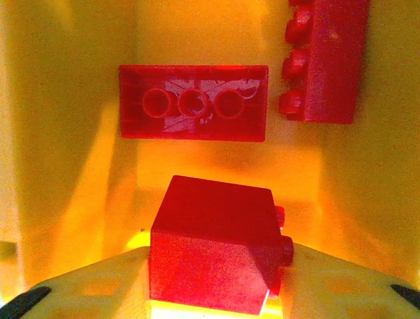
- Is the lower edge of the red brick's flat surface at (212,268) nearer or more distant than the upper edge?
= More distant.
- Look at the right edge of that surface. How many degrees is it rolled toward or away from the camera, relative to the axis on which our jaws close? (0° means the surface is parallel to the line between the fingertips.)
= Toward by 2°.
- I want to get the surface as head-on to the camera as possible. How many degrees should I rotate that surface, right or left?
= Turn it right by 4°.
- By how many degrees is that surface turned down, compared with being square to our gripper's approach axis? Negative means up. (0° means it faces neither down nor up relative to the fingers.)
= -6
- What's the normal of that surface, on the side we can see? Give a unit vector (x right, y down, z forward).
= [-0.06, 0.34, -0.94]
